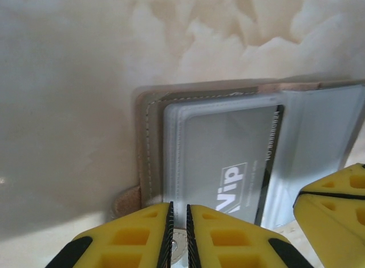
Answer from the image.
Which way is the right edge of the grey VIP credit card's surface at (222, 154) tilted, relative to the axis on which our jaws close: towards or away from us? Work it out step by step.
Normal (right, down, forward): [0.44, 0.33, -0.83]
Line between the fingertips: [1.00, 0.01, 0.01]
Result: away
